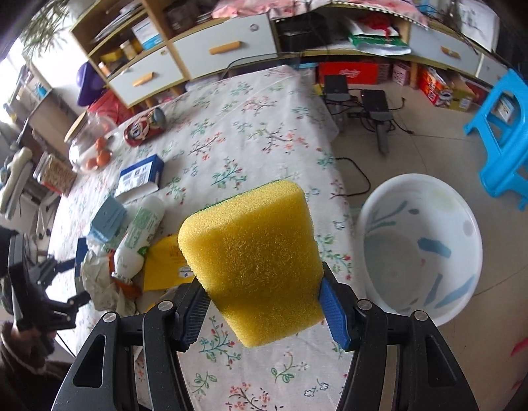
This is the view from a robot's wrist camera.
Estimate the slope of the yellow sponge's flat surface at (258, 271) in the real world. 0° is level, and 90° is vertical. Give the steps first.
Normal (right, down, forward): [0.13, 0.23, -0.96]
Up: [-0.24, -0.43, -0.87]
Result: 45°.
